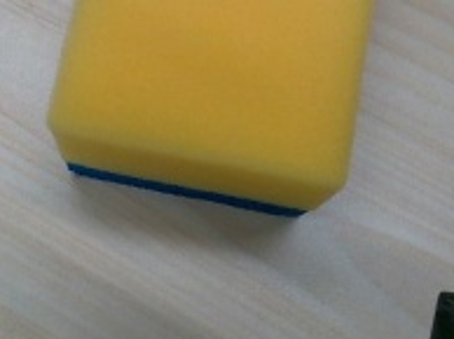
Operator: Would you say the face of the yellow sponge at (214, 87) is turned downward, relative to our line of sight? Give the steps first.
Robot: Normal (right, down, forward): [0.15, -0.32, -0.94]
Result: no
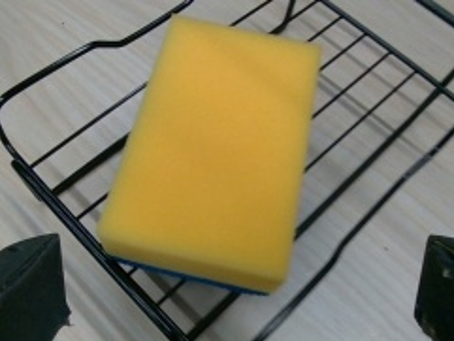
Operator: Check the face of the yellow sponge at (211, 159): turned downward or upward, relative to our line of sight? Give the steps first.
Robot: Normal (right, down, forward): [0.10, -0.49, -0.86]
Result: up
